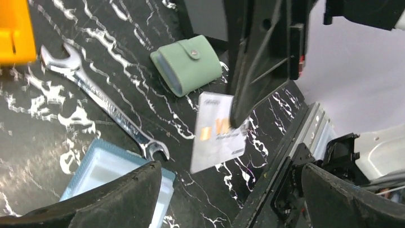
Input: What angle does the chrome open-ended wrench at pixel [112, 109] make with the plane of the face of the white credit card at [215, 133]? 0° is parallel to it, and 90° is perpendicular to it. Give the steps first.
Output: Ends: lower [165, 162]; upper [46, 43]
Axis, upper to lower (right, down, forward): [0.65, 0.75, 0.12]
Other normal: [0.81, 0.16, -0.56]
Result: 36 degrees.
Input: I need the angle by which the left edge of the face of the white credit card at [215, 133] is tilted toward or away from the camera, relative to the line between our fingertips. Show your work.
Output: Normal (right, down, forward): [0.81, 0.16, -0.56]
Line between the fingertips: [0.99, 0.00, -0.13]
Result: Toward by 61 degrees.
